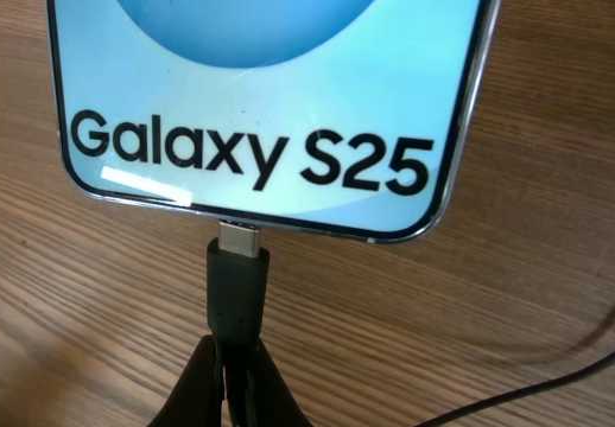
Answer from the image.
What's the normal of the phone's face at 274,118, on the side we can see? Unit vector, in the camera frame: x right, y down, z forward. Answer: x=-0.11, y=0.27, z=-0.96
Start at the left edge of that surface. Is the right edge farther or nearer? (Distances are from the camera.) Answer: Nearer.
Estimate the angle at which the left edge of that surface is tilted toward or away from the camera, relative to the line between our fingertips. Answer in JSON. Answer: {"direction": "away", "degrees": 16}
